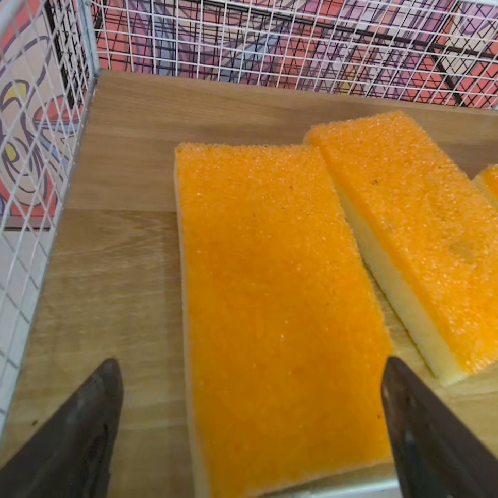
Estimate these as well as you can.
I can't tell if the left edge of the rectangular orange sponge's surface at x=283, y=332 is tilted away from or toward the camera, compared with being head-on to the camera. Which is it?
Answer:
toward
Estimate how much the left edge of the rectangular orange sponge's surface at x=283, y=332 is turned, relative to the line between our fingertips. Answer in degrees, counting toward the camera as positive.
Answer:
8
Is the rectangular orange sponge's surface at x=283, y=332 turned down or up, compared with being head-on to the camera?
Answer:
up
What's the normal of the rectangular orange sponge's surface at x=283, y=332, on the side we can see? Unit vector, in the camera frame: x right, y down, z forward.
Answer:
(0.15, -0.46, -0.87)
